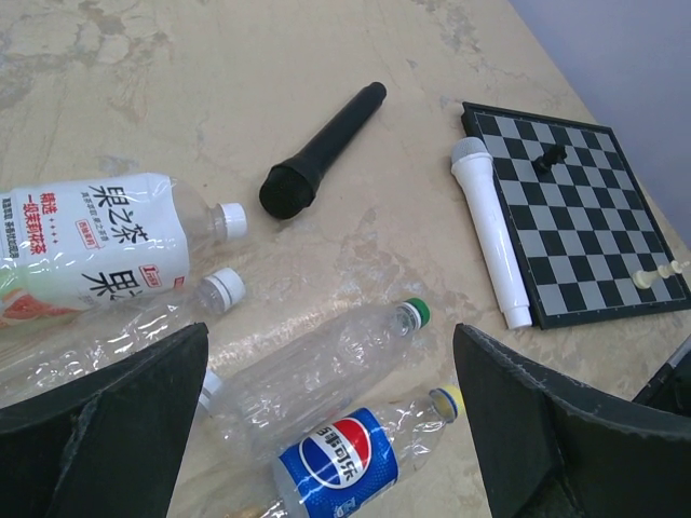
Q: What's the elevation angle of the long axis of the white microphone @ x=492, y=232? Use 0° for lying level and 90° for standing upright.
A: 4 degrees
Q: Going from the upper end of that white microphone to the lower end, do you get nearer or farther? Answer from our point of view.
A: Nearer
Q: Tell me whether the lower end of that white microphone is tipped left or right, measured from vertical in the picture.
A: Right
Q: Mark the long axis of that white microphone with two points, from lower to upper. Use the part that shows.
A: x=520, y=328 and x=464, y=138
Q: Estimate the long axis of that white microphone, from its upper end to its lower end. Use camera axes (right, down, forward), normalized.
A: x=0.18, y=0.95, z=-0.27
